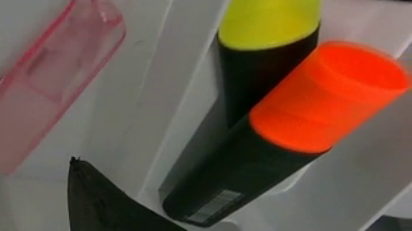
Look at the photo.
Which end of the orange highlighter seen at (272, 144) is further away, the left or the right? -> Left.
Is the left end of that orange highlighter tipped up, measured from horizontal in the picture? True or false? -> False.
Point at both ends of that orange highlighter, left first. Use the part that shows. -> (176, 223) and (384, 52)
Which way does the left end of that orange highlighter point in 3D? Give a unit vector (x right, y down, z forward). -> x=-0.44, y=0.53, z=0.72
